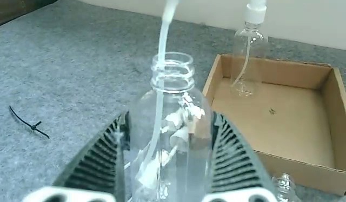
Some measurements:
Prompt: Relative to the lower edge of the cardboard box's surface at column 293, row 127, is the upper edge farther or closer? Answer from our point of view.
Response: farther

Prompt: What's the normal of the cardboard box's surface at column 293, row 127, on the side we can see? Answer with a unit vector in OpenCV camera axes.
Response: [-0.09, -0.71, -0.70]

